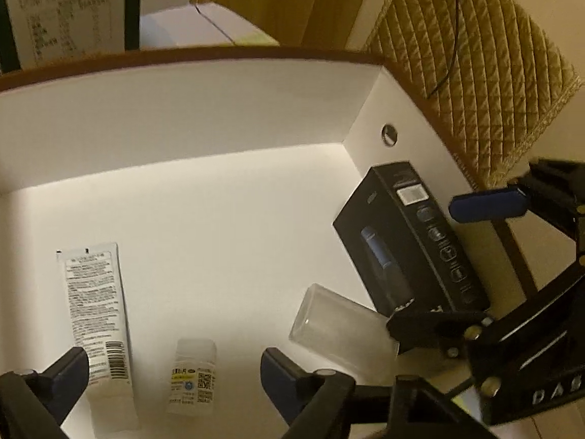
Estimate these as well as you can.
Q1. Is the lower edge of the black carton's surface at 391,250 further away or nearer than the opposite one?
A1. Further away

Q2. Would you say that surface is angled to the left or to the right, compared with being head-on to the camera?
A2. Left

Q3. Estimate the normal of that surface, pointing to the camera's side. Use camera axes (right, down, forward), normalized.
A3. [-0.84, 0.23, -0.50]

